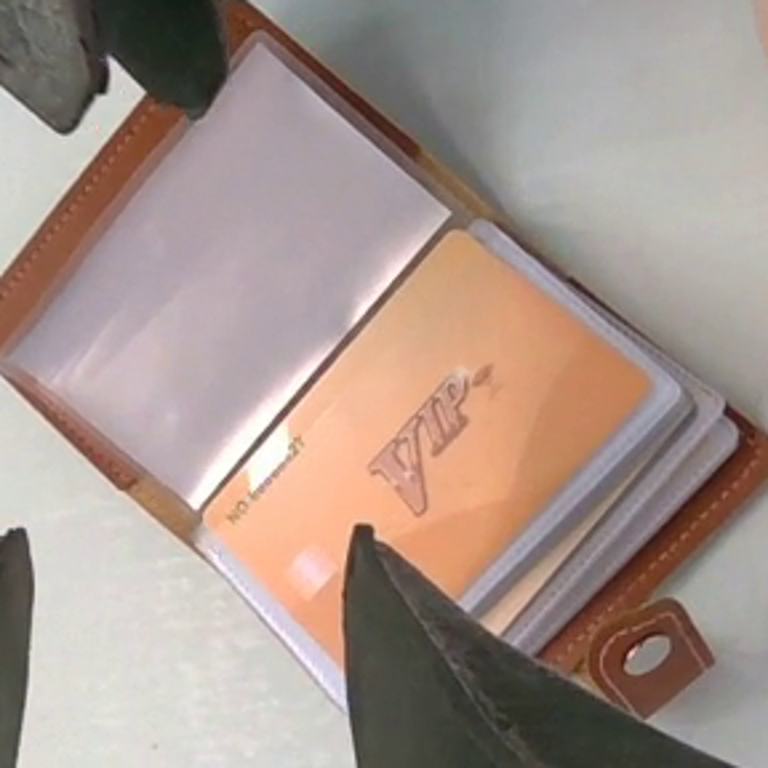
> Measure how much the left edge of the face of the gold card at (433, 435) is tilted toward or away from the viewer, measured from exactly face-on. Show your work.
Normal (right, down, forward): [-0.25, -0.18, -0.95]
Result: 12° away.
